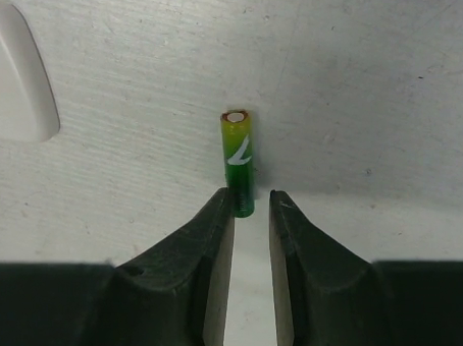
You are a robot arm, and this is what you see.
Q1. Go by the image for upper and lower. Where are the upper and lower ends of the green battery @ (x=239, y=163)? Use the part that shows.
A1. (x=233, y=110) and (x=244, y=217)

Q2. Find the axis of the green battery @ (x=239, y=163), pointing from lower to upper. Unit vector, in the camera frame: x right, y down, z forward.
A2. [-0.09, -0.79, -0.61]

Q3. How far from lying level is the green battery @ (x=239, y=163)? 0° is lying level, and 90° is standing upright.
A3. 1°

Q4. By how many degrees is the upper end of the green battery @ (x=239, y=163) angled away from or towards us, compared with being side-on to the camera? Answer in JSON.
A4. {"direction": "towards", "degrees": 37}

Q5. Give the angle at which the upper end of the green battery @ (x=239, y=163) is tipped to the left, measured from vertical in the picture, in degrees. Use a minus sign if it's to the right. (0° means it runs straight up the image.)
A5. 6

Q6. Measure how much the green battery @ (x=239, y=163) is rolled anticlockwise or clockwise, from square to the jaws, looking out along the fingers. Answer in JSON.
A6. {"direction": "anticlockwise", "degrees": 4}

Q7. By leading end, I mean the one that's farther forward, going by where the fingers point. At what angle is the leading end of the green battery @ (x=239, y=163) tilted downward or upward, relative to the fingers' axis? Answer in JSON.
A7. {"direction": "up", "degrees": 75}

